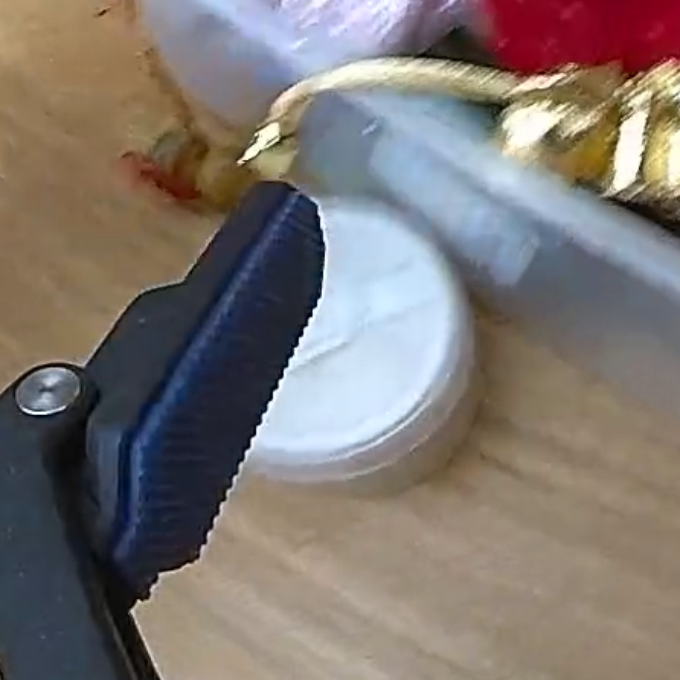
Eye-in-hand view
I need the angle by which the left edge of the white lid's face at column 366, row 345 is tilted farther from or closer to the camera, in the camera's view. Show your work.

Normal (right, down, forward): (-0.26, -0.43, -0.86)
Result: farther by 15°

